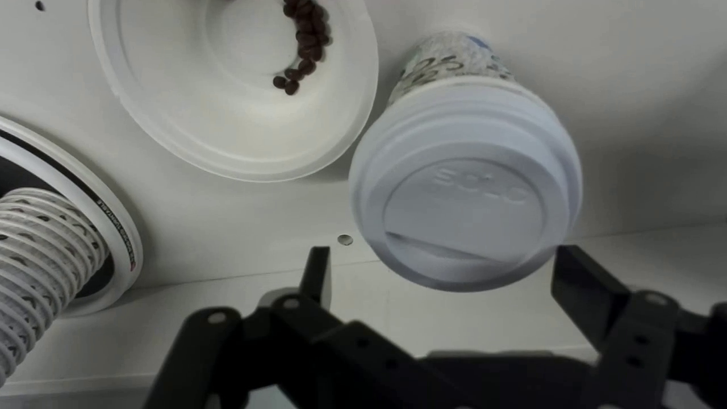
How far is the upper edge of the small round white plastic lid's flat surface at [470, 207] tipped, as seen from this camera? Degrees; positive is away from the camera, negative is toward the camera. -38
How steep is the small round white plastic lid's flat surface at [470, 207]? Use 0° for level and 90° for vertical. 2°
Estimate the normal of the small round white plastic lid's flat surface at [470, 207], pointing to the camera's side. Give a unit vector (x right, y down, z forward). (-0.11, 0.61, -0.79)
